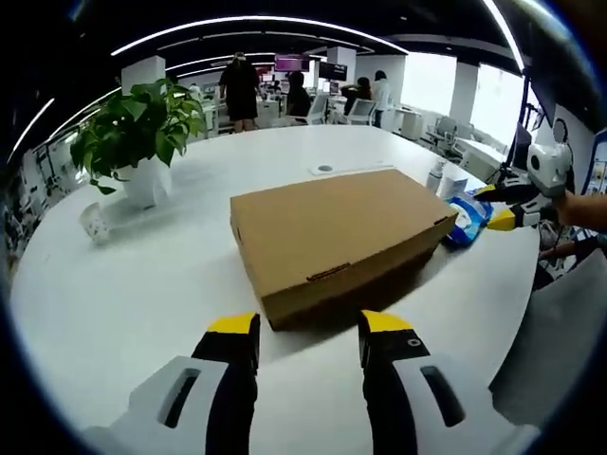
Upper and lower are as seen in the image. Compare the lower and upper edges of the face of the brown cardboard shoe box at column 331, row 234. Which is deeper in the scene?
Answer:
the upper edge
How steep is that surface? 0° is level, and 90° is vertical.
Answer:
1°
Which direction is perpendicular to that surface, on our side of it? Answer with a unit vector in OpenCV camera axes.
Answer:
(0.00, -0.75, -0.66)
